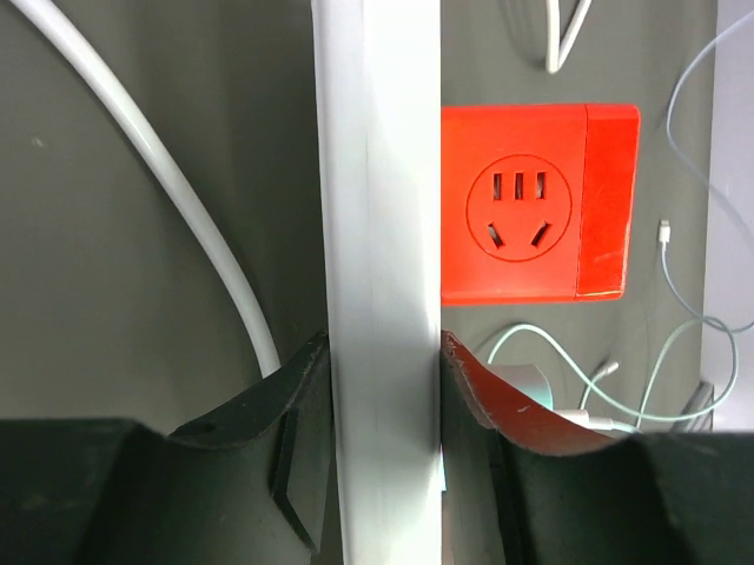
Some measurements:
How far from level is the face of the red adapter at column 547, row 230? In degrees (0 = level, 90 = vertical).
40°
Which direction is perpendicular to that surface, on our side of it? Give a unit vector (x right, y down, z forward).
[0.01, 0.23, -0.97]
